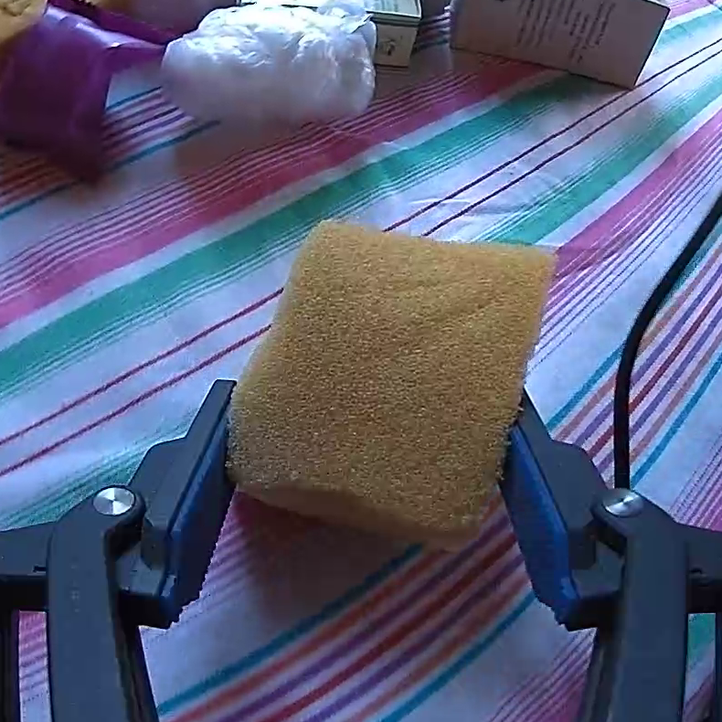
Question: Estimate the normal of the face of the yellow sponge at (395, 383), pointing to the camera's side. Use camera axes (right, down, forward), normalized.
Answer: x=-0.03, y=-0.25, z=-0.97

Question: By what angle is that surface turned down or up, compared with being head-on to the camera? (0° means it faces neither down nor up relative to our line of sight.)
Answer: 12° up

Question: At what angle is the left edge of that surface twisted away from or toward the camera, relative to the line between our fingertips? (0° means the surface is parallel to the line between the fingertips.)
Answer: 2° away from the camera

